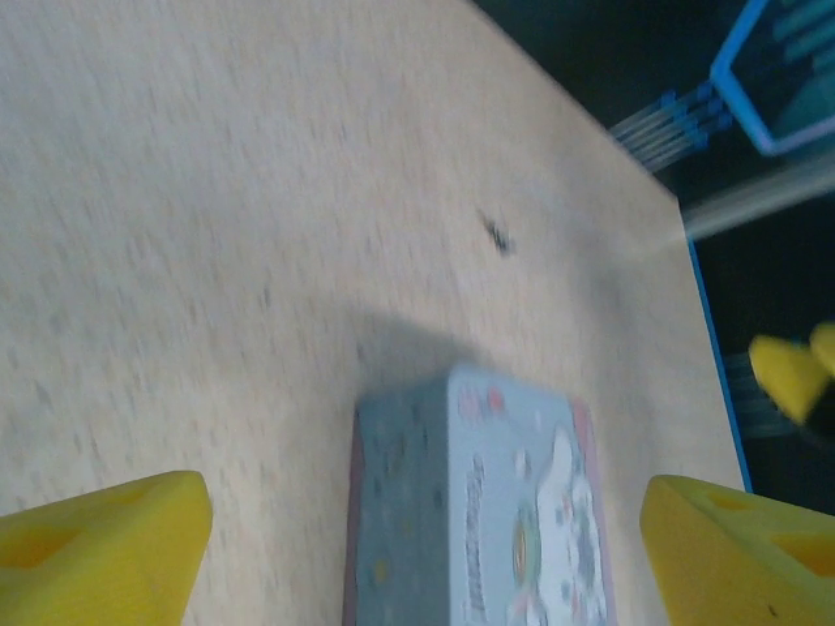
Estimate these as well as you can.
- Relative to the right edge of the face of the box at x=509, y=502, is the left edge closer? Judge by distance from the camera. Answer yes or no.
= yes
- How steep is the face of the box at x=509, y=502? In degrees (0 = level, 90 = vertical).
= 0 degrees
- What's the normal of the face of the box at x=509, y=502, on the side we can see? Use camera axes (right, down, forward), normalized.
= (0.67, -0.29, -0.68)
